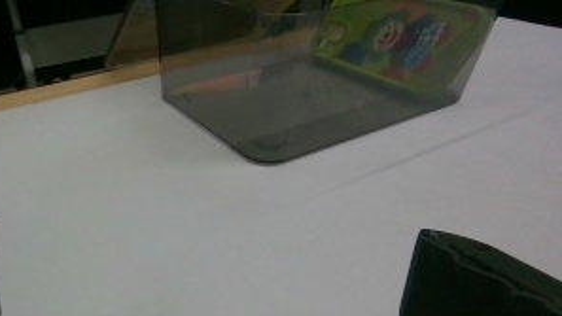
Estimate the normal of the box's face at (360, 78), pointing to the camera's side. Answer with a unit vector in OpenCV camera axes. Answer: (0.64, 0.44, -0.62)
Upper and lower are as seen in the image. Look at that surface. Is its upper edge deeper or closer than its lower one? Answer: Closer
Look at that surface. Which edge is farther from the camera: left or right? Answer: The right edge
